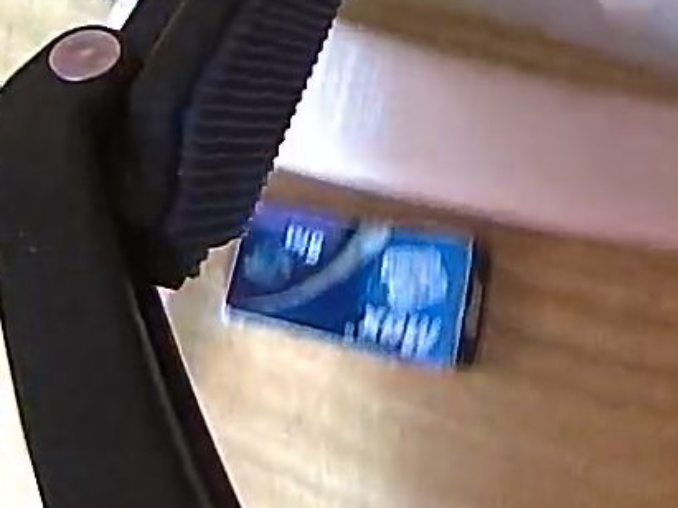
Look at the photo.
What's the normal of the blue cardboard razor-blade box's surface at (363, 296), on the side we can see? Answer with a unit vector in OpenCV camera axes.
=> x=-0.35, y=-0.21, z=-0.91
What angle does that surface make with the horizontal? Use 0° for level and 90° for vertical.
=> 1 degree.
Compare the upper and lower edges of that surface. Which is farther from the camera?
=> Upper.
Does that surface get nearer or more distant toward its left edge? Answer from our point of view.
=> More distant.
